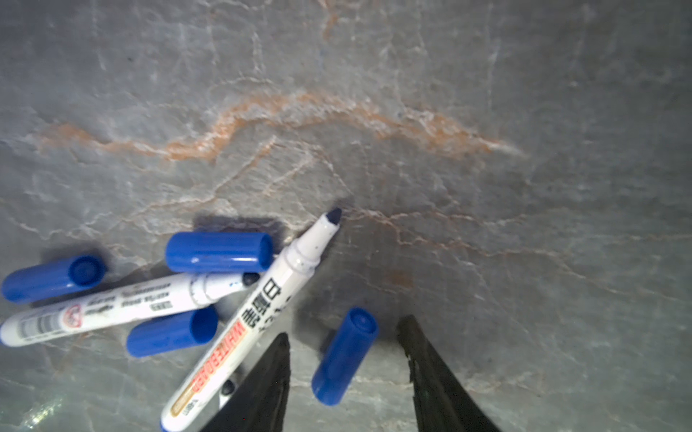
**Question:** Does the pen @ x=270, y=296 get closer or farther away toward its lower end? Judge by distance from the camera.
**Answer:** farther away

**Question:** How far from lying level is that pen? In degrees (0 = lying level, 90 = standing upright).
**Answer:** 2 degrees

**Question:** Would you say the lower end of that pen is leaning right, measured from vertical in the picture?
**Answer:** no

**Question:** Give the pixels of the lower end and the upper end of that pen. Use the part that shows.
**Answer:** x=165, y=431 and x=338, y=208

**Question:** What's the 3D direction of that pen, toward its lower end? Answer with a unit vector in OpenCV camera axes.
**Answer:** x=-0.62, y=0.73, z=0.27

